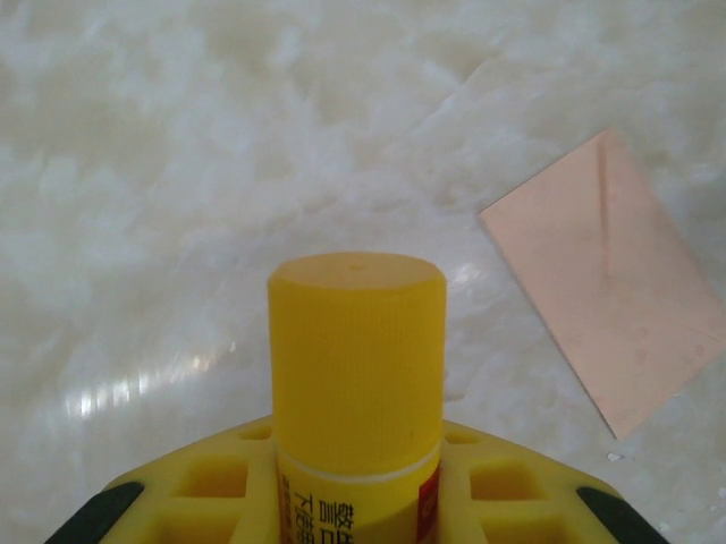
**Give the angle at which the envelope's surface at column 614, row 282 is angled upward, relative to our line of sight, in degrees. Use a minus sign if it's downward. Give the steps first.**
Normal (right, down, forward): x=0.20, y=-0.09, z=-0.98
Result: 5

